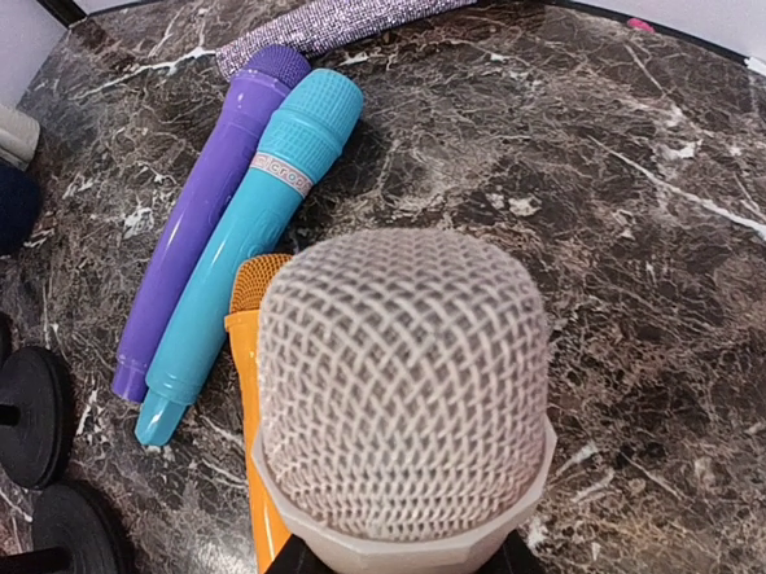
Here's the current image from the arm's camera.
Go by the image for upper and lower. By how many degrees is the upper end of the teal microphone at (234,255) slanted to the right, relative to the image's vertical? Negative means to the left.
28
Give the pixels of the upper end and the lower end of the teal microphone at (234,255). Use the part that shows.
(344,76) and (147,446)
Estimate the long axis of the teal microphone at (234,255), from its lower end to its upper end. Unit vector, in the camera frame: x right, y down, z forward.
(0.48, -0.88, 0.06)
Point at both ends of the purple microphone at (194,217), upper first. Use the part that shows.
(290,48) and (123,398)
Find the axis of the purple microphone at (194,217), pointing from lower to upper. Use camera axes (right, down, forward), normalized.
(0.41, -0.91, 0.09)
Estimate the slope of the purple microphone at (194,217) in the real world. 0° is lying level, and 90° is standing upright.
4 deg
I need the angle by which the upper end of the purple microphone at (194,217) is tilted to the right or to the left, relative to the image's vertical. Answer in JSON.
{"direction": "right", "degrees": 25}
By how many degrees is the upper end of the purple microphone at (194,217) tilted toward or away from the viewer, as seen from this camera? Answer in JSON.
{"direction": "away", "degrees": 4}
